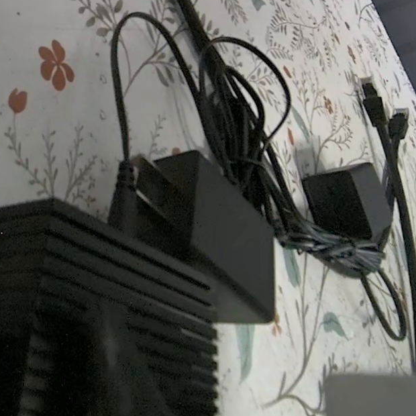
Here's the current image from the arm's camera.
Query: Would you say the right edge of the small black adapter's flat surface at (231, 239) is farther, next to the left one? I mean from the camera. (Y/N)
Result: Y
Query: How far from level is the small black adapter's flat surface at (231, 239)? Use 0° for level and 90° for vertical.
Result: 3°
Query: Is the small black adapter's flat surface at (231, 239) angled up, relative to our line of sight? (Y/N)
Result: Y
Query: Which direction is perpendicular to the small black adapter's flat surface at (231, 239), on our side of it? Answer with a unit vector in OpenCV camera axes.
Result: x=0.86, y=-0.13, z=-0.50
